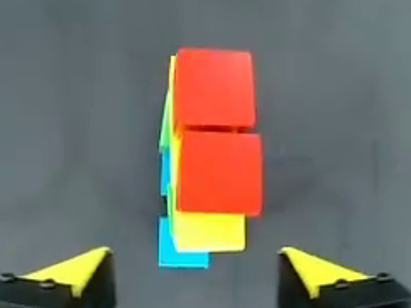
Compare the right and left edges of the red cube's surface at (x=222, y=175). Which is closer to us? Left.
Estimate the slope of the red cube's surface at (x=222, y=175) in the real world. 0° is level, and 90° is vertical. 1°.
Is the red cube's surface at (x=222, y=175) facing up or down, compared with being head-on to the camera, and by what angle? Up by 6°.
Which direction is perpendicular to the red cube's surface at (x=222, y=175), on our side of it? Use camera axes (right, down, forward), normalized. [0.11, -0.17, -0.98]
